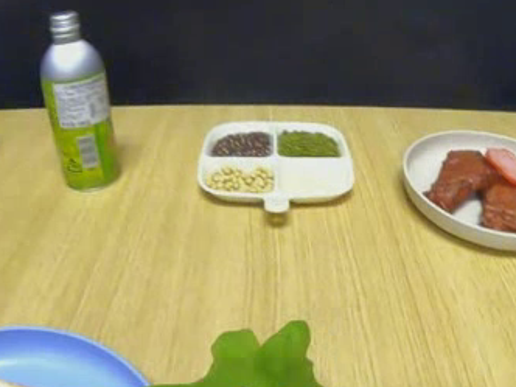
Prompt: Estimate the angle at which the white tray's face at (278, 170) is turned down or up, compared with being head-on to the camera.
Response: up by 59 deg

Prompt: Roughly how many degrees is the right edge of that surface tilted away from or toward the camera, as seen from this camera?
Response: toward by 1 deg

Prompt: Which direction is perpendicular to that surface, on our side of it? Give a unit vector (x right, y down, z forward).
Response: x=-0.03, y=-0.82, z=-0.57

